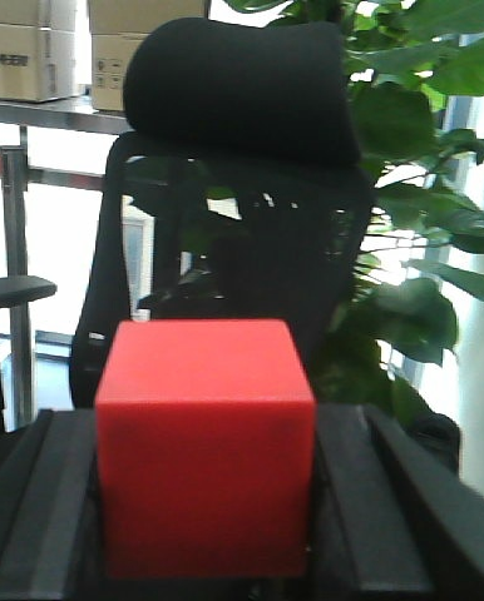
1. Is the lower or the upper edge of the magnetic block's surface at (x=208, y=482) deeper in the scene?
The lower edge
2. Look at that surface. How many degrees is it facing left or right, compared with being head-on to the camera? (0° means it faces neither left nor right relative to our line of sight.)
Right by 4 degrees
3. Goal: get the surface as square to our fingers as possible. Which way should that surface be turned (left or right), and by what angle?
Turn it left by 1 degree
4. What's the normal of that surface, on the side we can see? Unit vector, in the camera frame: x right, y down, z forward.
(0.10, 0.34, -0.94)
